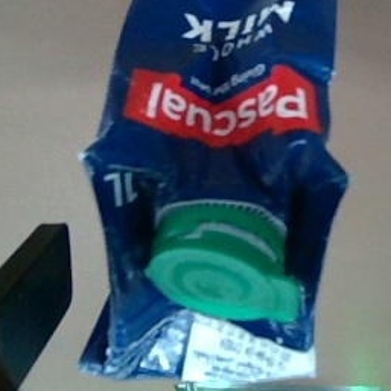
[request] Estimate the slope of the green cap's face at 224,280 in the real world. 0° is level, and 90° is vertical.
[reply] 9 deg
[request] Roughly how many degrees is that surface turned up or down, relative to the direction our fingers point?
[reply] 30 deg down
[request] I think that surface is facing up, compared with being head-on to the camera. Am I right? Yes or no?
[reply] No
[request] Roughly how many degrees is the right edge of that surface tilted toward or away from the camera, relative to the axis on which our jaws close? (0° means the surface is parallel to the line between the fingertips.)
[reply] 11 deg toward
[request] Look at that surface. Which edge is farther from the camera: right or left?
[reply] Left
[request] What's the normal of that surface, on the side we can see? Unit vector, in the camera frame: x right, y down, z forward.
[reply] [-0.29, 0.78, -0.56]
